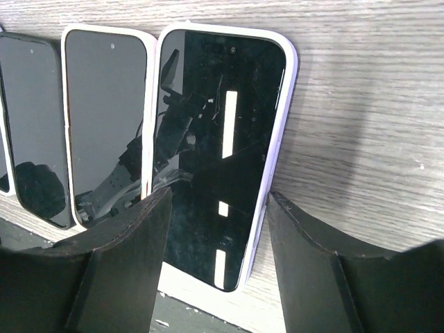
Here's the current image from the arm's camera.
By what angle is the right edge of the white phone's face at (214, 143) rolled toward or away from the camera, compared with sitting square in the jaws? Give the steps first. Normal (right, down, forward): (-0.43, 0.25, -0.87)
Line between the fingertips: (1.00, 0.01, 0.00)
Result: Toward by 25°.
